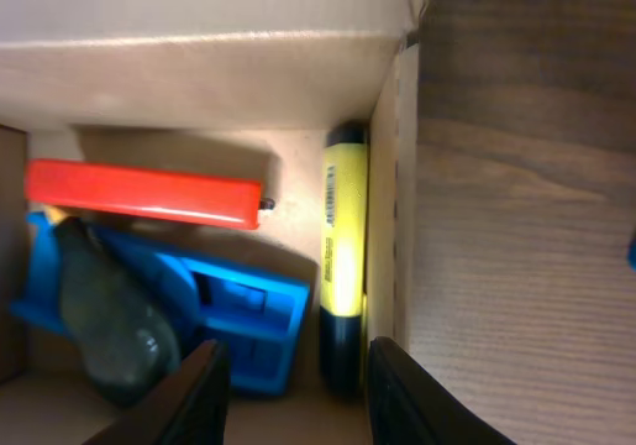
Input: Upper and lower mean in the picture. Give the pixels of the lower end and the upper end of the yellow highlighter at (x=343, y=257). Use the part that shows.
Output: (x=337, y=395) and (x=349, y=125)
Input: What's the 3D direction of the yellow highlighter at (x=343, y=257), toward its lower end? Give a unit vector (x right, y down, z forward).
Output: [-0.04, 1.00, 0.03]
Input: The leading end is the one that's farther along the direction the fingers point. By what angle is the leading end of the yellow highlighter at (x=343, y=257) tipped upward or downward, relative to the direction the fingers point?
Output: Upward by 67 deg
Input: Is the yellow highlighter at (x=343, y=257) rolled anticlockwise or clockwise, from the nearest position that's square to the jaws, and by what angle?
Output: Clockwise by 2 deg
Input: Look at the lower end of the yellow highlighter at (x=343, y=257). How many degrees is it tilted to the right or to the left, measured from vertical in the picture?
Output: To the left by 2 deg
